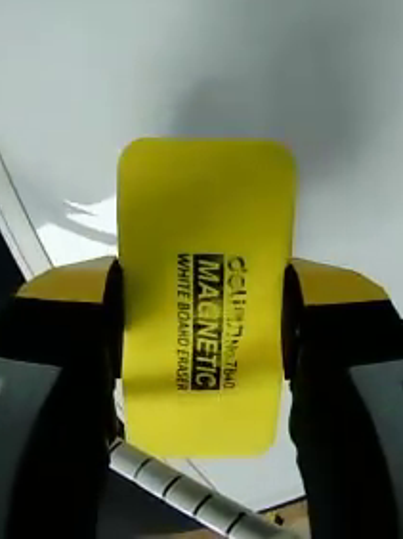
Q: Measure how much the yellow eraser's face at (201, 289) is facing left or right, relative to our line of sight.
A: 0°.
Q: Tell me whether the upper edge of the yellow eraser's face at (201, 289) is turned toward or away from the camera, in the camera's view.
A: Toward.
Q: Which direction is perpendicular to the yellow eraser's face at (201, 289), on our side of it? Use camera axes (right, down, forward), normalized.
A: x=0.01, y=0.24, z=-0.97
